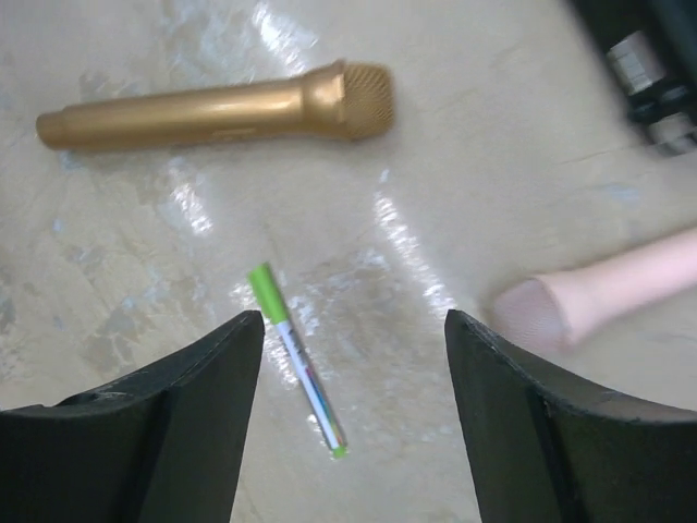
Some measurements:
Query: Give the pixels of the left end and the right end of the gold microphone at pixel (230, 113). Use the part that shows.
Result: (39, 134) and (392, 96)
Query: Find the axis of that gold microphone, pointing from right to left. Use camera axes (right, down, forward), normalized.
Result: (-0.99, 0.06, 0.15)
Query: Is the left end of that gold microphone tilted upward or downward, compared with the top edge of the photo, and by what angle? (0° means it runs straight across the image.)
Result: downward by 6 deg
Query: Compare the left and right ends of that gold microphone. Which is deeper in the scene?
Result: the left end
